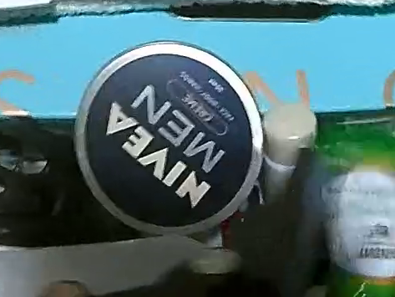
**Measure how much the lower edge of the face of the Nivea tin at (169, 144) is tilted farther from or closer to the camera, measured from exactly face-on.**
farther by 6 deg

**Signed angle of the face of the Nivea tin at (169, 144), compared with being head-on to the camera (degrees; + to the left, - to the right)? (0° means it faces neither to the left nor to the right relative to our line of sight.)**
-1

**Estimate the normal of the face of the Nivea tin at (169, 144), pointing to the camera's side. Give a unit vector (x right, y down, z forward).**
[0.08, 0.11, -0.99]

